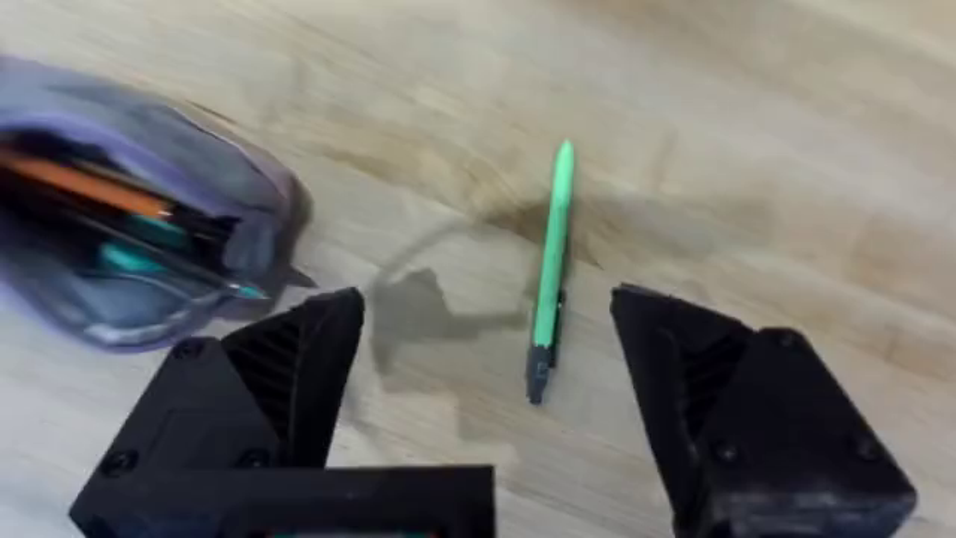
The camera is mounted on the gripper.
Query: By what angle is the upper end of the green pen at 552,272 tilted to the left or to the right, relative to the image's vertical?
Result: right by 6 degrees
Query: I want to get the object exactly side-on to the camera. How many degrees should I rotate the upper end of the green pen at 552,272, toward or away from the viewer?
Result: turn it away from the viewer by 1 degree
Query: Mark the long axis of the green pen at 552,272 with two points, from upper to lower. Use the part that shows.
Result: 567,141 and 537,404
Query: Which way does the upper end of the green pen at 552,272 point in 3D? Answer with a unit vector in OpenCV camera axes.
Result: [0.11, -0.99, -0.02]
